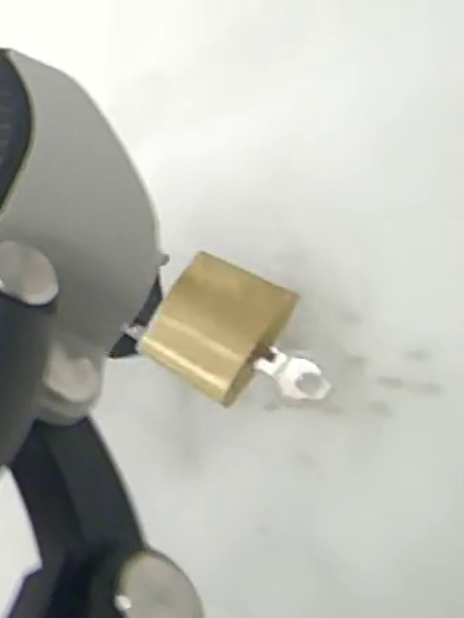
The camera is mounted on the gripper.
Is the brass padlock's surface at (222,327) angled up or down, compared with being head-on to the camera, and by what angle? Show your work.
Normal (right, down, forward): (-0.59, -0.14, -0.80)
Result: Up by 9°.

